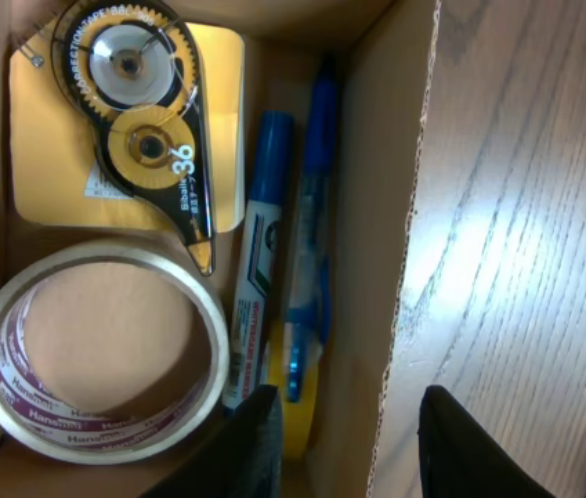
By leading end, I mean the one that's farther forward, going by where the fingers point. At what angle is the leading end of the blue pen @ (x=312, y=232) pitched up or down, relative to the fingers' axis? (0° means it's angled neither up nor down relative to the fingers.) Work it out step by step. Ends: upper (x=325, y=59); lower (x=299, y=402)
Axis, lower to upper (right, down, forward): [0.07, -1.00, -0.01]
Fingers: [0.11, -0.44, 0.89]
Result: 64 deg up.
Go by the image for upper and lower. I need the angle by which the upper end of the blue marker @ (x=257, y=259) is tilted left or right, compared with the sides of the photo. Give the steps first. Ends: upper (x=278, y=112); lower (x=236, y=410)
Result: 8 deg right.
